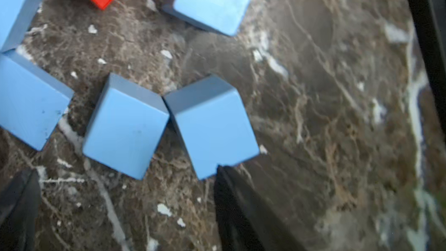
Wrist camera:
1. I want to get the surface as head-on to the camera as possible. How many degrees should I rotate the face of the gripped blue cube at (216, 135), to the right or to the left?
turn it 20 deg to the left
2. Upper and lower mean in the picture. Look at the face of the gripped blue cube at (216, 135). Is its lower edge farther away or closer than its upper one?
farther away
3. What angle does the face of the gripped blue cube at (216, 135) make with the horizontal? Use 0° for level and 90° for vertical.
0 deg
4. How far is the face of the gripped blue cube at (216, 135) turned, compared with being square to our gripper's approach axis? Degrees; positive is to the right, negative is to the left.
2
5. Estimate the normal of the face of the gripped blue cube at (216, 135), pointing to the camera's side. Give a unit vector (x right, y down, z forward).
x=0.34, y=0.34, z=-0.88
